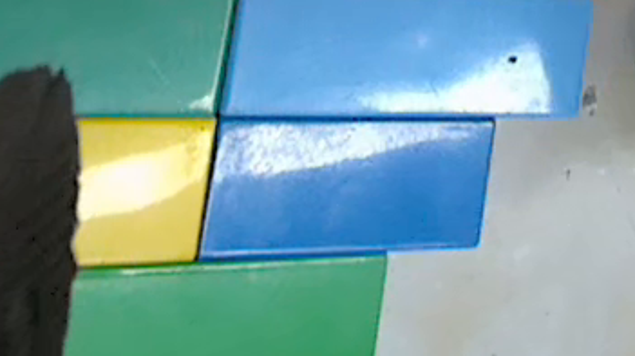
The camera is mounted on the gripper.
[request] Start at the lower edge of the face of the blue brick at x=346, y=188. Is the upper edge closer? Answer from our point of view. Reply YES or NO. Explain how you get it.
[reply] Normal (right, down, forward): [0.39, 0.40, -0.83]
Result: YES
